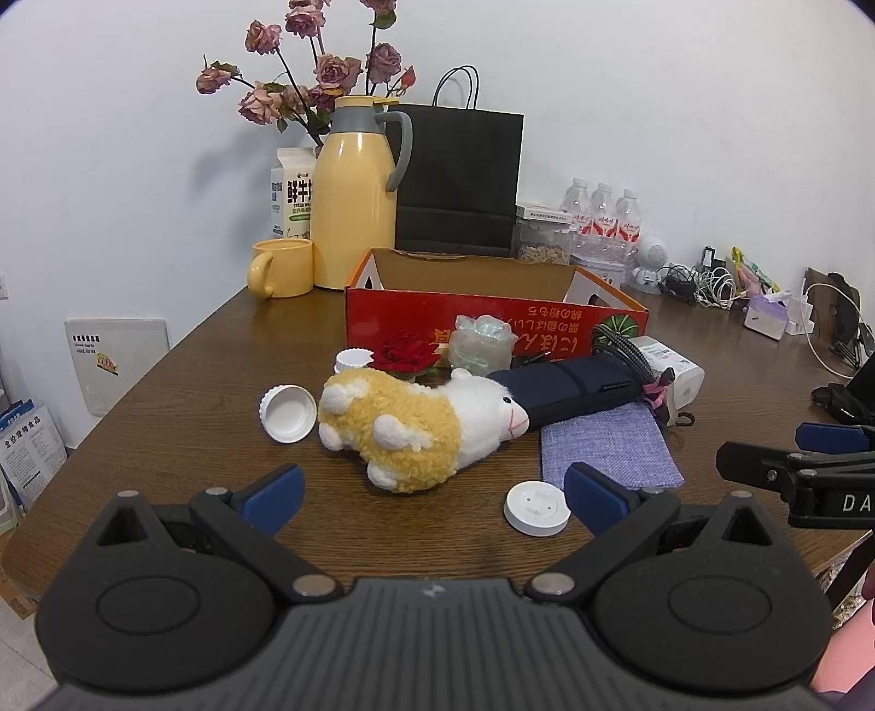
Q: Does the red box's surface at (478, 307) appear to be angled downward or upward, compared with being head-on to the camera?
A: Downward
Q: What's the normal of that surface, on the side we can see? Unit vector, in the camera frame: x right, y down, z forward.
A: (0.05, 0.46, -0.88)
